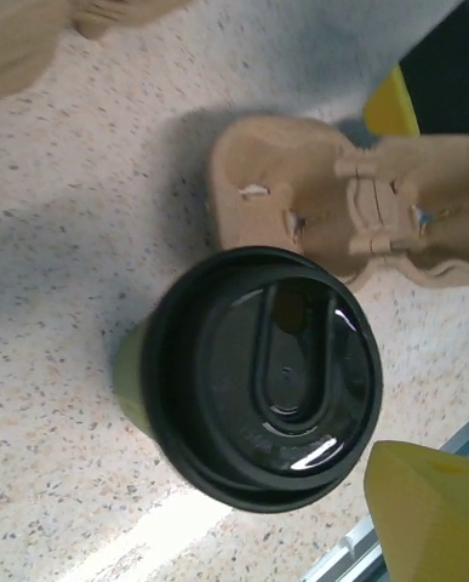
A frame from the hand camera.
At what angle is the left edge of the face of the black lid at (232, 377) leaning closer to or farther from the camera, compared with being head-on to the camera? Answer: Closer by 27°
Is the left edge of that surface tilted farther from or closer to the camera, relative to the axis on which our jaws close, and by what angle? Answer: Closer by 19°
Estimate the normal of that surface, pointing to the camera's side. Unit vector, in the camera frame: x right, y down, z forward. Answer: (0.46, -0.14, -0.88)
